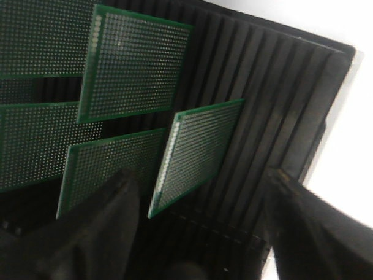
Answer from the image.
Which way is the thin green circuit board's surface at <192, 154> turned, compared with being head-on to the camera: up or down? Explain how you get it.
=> Normal (right, down, forward): (0.79, 0.42, -0.43)
Result: Down
